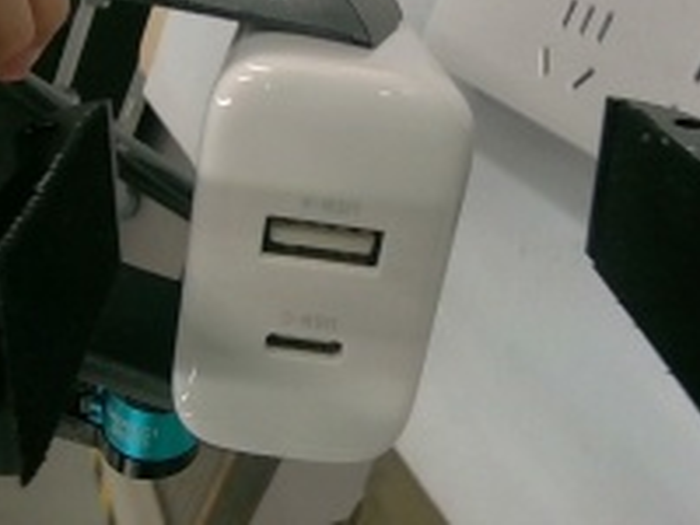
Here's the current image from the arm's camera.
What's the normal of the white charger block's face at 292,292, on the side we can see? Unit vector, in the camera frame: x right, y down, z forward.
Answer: x=-0.04, y=0.43, z=-0.90
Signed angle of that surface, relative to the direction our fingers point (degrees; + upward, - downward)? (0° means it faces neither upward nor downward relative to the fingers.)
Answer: 4
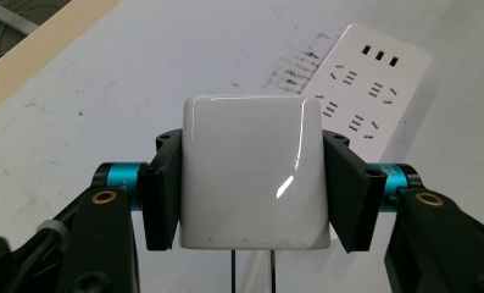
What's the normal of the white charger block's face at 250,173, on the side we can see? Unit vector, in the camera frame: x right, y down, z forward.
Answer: x=0.02, y=-0.14, z=-0.99
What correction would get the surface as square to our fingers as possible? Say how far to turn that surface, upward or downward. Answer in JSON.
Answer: {"turn": "down", "degrees": 26}
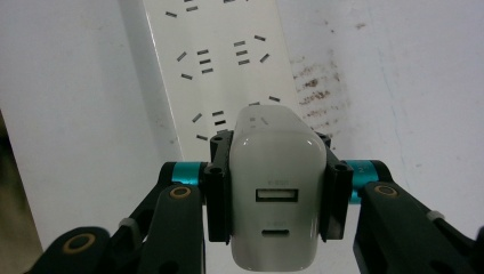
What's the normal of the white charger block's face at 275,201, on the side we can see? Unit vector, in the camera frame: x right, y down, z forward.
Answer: x=0.01, y=0.24, z=-0.97
